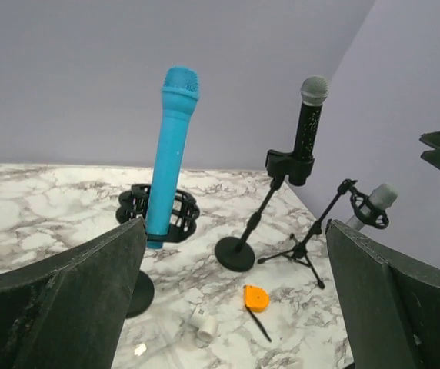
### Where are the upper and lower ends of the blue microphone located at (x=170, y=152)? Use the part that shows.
(x=184, y=66) and (x=156, y=234)

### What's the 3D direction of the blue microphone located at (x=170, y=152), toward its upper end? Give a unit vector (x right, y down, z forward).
(0.18, -0.98, -0.11)

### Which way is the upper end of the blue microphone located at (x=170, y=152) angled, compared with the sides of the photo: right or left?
right

